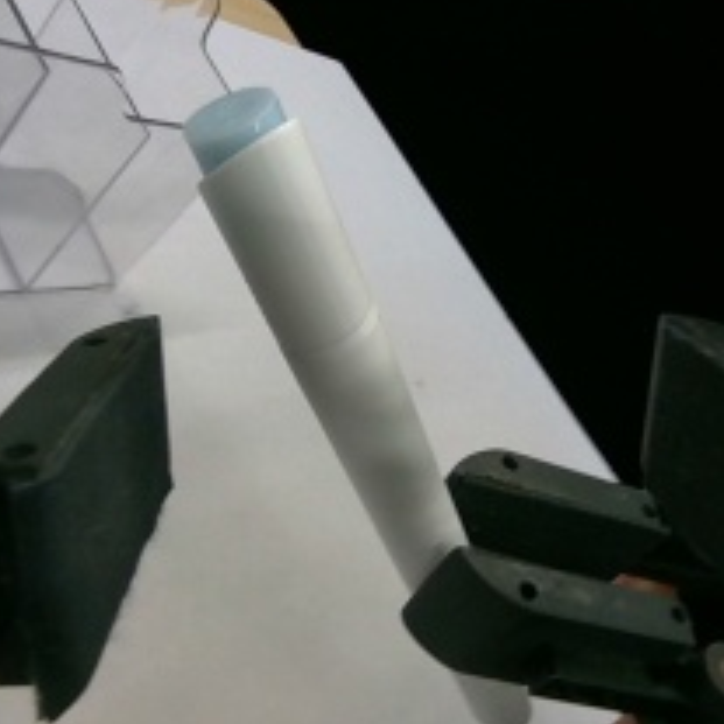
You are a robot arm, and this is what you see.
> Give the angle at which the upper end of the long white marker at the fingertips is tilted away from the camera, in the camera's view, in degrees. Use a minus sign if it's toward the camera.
-42
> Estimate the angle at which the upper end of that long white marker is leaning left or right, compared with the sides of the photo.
24 deg left
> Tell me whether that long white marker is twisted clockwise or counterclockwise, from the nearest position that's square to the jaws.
Counterclockwise
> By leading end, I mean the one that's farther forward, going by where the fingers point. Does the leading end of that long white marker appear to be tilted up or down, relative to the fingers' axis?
Down
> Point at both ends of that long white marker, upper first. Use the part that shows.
(x=227, y=94) and (x=438, y=578)
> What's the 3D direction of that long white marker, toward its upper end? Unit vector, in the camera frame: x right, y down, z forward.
[-0.30, -0.71, -0.64]
